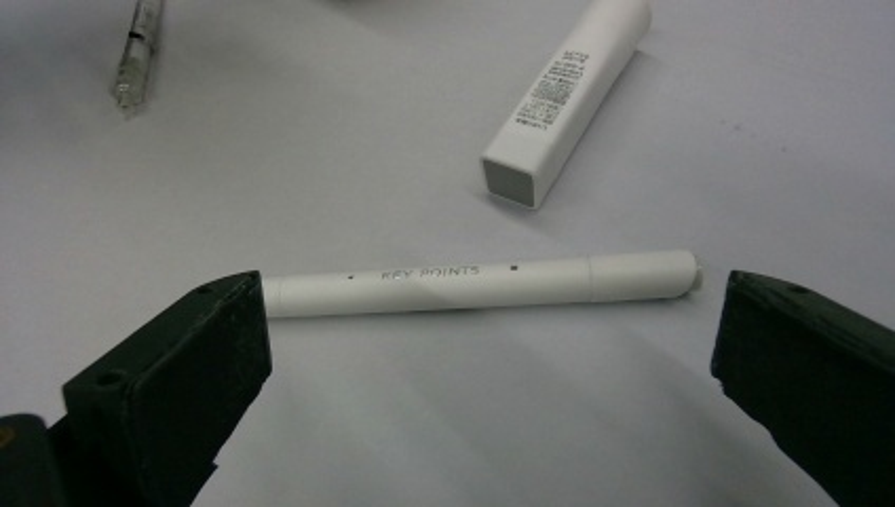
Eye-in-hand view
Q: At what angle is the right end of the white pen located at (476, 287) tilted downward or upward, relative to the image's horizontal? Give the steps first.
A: Ends: right (700, 275); left (263, 299)
Result: 3 deg up.
